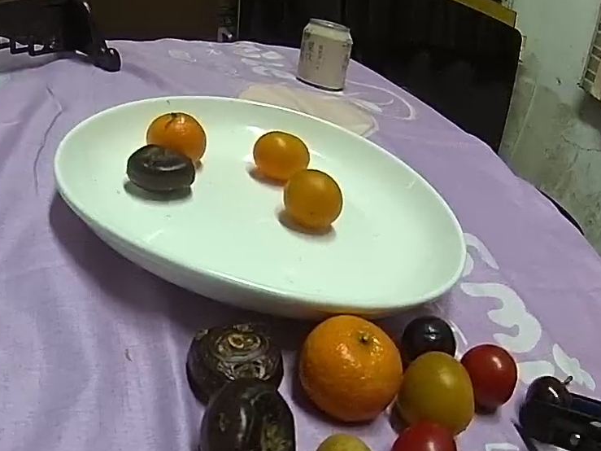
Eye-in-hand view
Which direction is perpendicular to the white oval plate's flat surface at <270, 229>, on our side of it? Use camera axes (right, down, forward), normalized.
x=0.24, y=-0.82, z=-0.51

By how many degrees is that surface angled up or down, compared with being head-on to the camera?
up by 57°

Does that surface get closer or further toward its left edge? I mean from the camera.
closer

